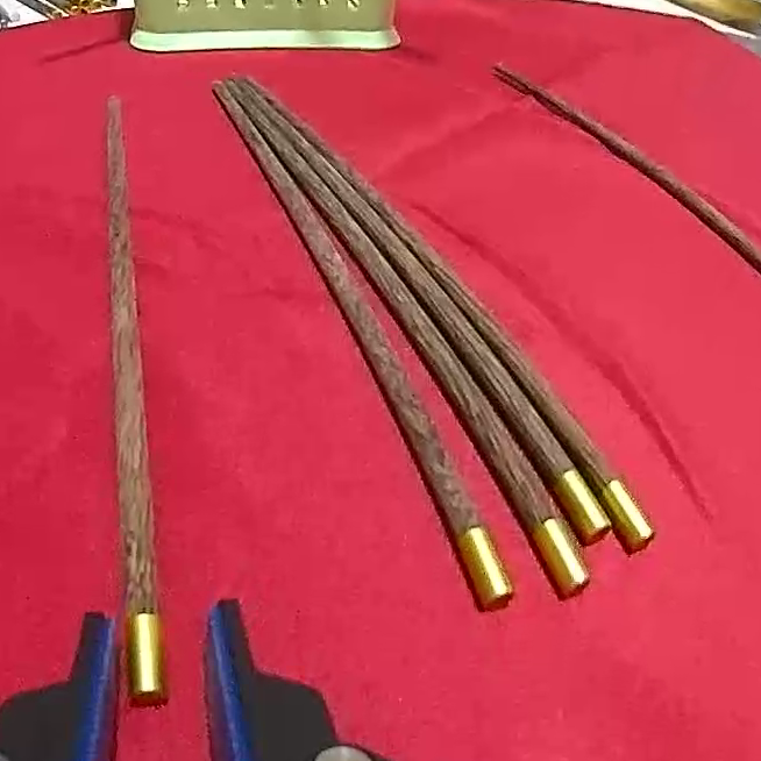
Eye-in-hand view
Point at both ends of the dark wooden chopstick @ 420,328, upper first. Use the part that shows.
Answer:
232,84 and 578,592
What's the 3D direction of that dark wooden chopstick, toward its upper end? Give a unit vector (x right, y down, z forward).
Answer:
[-0.40, -0.69, 0.60]
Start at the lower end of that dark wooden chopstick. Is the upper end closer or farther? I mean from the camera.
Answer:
farther
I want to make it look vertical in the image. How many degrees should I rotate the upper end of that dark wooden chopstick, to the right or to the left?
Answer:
turn it 34 degrees to the right
